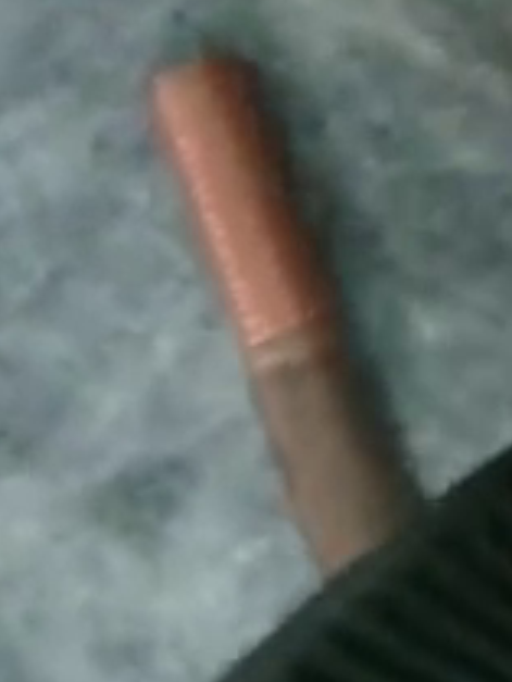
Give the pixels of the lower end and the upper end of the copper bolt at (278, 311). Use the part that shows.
(369, 557) and (185, 63)
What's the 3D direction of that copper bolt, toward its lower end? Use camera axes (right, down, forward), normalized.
x=0.35, y=0.94, z=-0.05
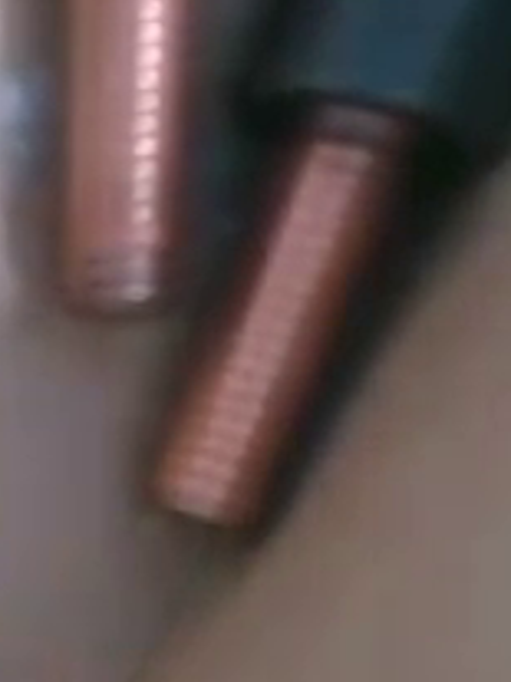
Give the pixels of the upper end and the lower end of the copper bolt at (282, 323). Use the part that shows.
(379, 112) and (191, 515)
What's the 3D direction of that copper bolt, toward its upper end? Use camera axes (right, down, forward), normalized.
x=0.37, y=-0.92, z=0.12
